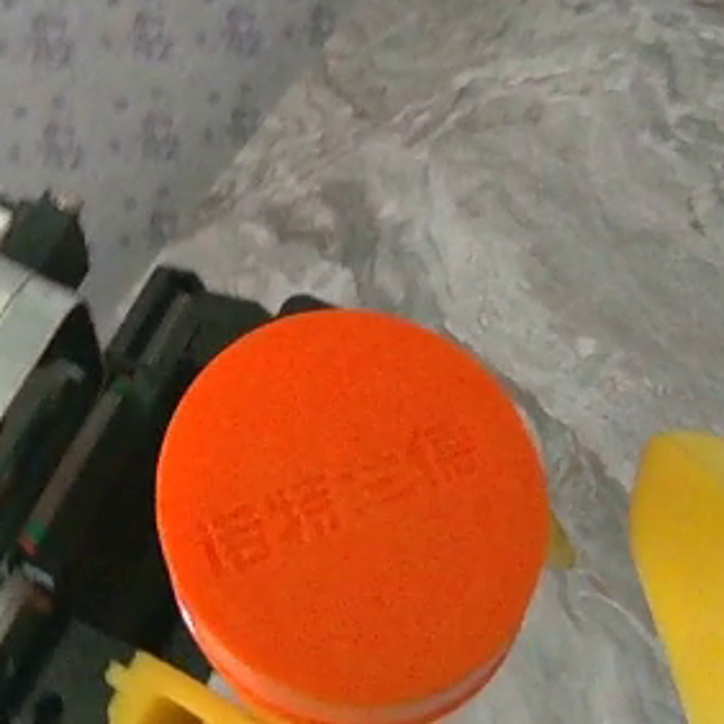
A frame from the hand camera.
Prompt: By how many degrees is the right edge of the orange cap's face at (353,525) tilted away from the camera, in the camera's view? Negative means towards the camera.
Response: -1

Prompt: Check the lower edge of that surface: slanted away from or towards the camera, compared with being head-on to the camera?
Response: Towards the camera

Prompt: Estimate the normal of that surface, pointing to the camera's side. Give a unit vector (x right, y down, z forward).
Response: (0.00, -0.47, -0.88)

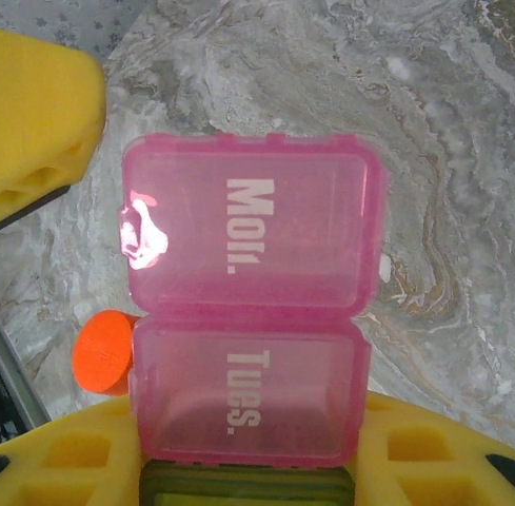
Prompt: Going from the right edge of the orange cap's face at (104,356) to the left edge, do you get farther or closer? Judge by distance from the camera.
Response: Farther

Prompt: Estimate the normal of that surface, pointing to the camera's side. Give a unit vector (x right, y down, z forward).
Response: (-0.43, -0.32, -0.84)

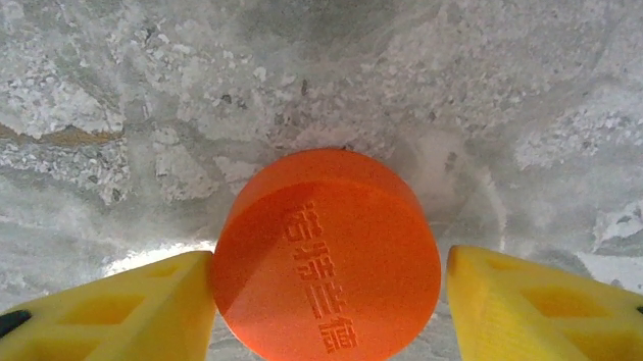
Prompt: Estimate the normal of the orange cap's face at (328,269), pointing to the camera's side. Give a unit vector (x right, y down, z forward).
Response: (0.00, 0.43, -0.90)

